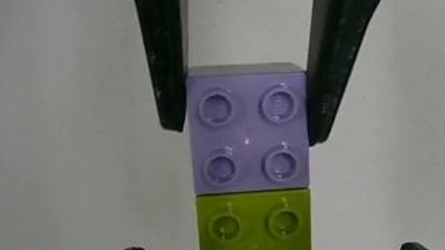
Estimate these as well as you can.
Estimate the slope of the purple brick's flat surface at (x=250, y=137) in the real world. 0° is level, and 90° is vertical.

29 degrees

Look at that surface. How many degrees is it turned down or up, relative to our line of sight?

Down by 10 degrees

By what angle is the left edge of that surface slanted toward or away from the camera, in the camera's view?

Toward the camera by 4 degrees

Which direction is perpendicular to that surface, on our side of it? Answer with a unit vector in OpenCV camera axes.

[0.01, 0.16, -0.99]

